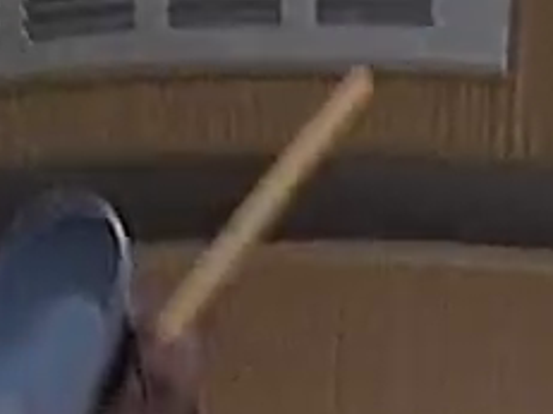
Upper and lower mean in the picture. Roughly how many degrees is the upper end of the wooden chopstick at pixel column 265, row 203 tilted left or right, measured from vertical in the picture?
38° right.
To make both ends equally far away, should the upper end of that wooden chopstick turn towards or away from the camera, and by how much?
Turn it 23° towards the camera.
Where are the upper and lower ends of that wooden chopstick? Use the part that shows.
column 372, row 71 and column 162, row 339
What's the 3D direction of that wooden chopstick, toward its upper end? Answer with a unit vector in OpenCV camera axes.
(0.53, -0.75, 0.39)
